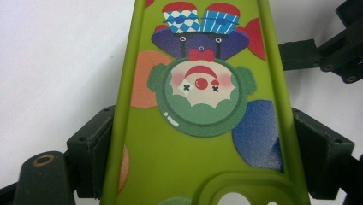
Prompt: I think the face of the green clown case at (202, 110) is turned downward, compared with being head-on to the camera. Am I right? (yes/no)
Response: No.

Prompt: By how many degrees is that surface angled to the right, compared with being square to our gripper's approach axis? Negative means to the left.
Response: -2

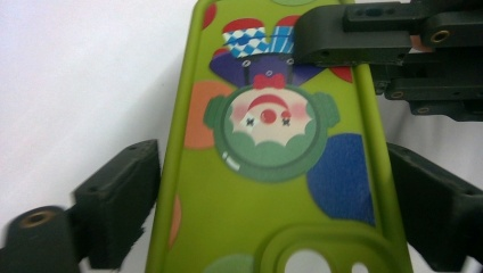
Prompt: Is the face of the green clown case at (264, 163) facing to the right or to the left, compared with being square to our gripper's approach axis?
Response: Left.

